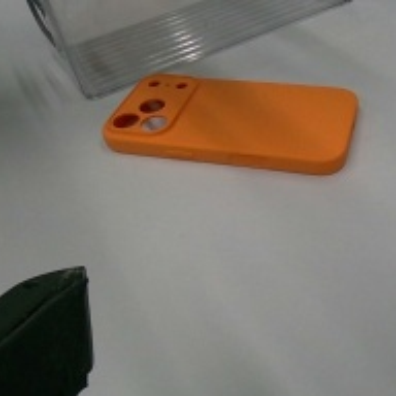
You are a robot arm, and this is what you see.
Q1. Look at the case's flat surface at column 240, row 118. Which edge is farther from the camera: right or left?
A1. the left edge

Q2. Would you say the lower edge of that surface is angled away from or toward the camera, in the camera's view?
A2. toward the camera

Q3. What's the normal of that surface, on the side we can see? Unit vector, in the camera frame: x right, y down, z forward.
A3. x=-0.18, y=-0.70, z=-0.69

